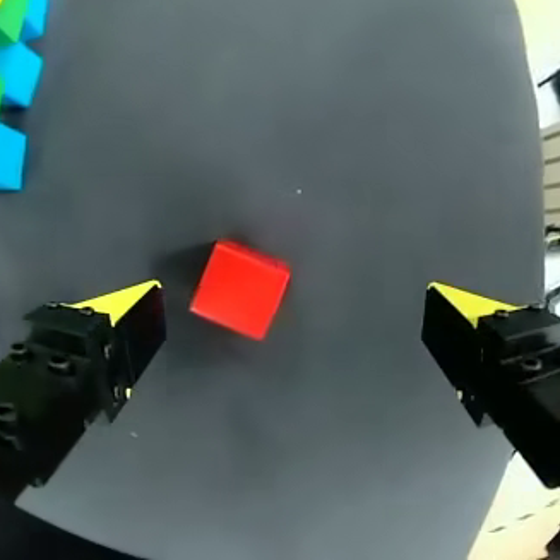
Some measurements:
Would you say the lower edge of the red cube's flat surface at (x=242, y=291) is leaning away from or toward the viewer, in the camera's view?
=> away
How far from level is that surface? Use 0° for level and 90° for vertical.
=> 1°
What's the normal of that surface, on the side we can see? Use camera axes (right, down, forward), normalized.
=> [0.06, 0.17, -0.98]
